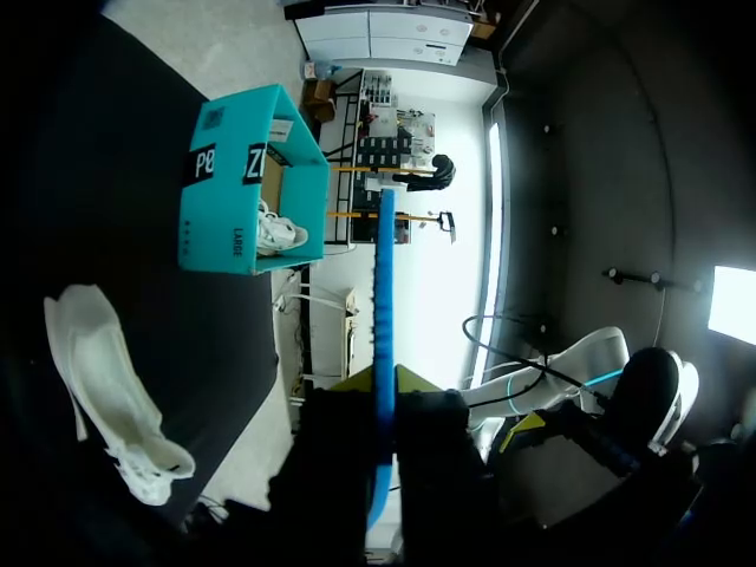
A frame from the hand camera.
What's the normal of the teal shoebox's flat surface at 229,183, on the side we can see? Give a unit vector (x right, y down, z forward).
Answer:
(-0.02, 0.16, -0.99)
